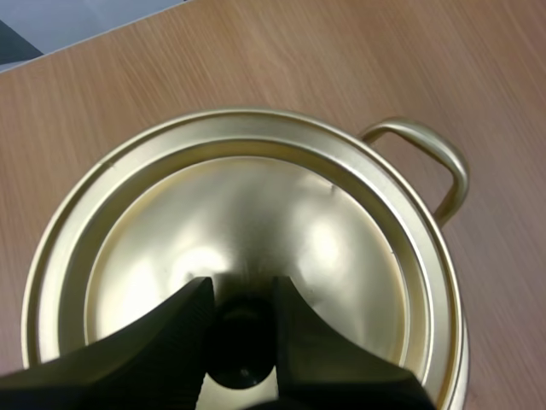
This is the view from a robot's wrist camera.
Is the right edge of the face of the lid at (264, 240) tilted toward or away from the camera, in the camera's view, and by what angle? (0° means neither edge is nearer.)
4° toward

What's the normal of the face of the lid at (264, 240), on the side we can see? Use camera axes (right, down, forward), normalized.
x=-0.04, y=-0.09, z=-1.00

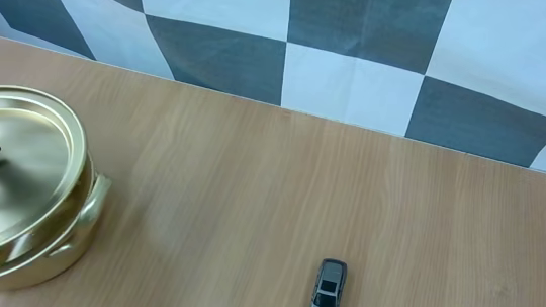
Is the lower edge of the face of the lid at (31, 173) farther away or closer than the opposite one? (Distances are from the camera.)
closer

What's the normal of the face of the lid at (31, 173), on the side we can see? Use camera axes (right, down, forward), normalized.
x=0.00, y=-0.62, z=-0.79

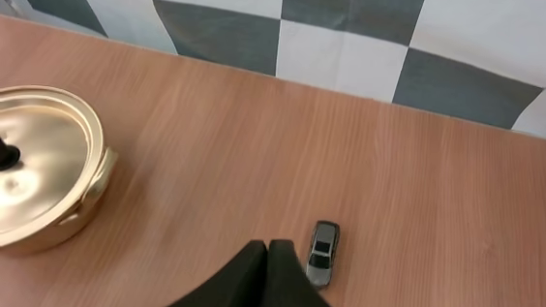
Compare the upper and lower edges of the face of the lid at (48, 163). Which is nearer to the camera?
lower

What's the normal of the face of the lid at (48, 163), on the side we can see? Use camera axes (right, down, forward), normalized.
x=0.04, y=-0.58, z=-0.82

